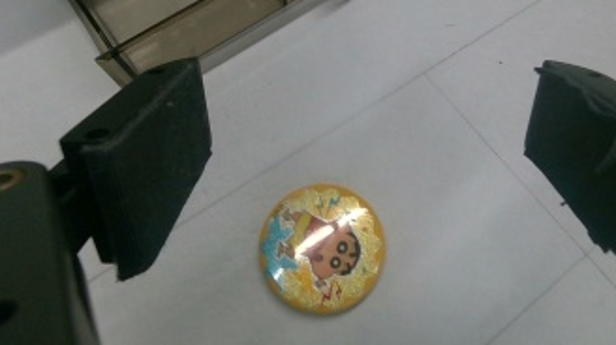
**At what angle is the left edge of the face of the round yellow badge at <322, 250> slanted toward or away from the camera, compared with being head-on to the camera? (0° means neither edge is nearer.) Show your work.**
Normal (right, down, forward): [-0.05, -0.30, -0.95]
Result: away by 1 deg

